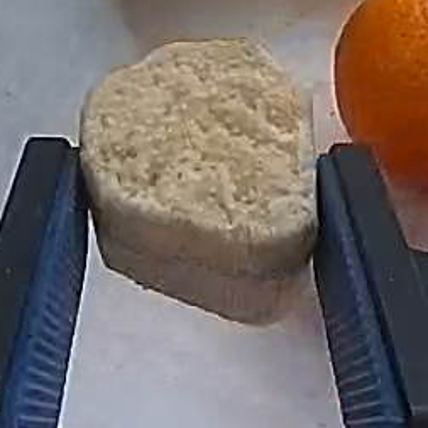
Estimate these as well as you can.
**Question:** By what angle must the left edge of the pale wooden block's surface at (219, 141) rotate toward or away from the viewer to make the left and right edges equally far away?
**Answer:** turn it toward the viewer by 1 degree

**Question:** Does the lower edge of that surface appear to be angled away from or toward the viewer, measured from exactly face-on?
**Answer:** toward the viewer

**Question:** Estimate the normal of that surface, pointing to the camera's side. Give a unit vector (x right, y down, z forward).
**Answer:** x=-0.02, y=-0.44, z=-0.90

